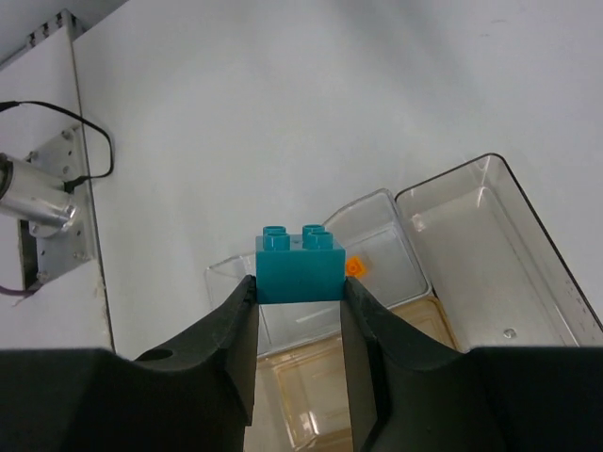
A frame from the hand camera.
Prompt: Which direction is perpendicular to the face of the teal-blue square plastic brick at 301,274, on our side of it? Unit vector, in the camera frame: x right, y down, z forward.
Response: x=0.07, y=0.07, z=-0.99

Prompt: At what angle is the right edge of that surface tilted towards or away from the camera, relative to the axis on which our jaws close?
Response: 5° away from the camera

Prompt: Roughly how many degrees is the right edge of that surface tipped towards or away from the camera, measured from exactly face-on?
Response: 4° away from the camera

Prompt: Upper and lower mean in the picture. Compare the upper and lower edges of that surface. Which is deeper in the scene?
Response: the lower edge

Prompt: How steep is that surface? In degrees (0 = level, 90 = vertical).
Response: 32°

